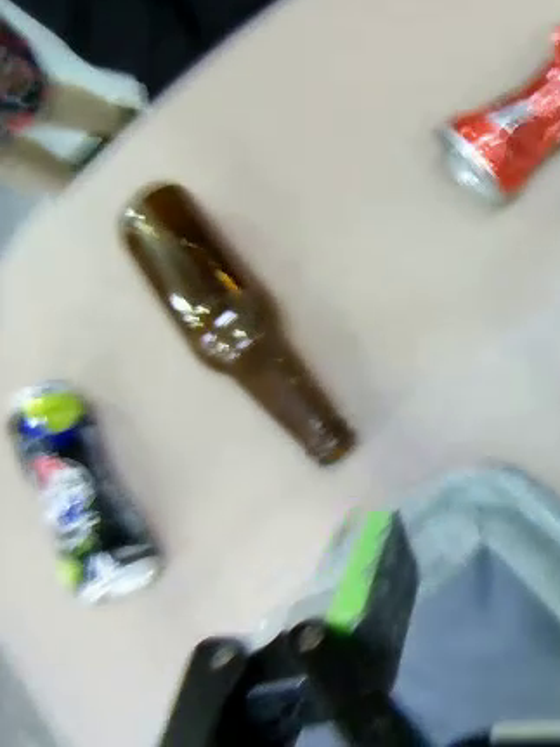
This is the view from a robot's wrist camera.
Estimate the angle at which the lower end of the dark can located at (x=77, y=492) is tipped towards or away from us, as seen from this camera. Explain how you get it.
Ends: lower (x=129, y=595); upper (x=35, y=384)
Axis, upper to lower (right, down, forward): (0.48, 0.80, -0.35)
Result: 20 degrees towards
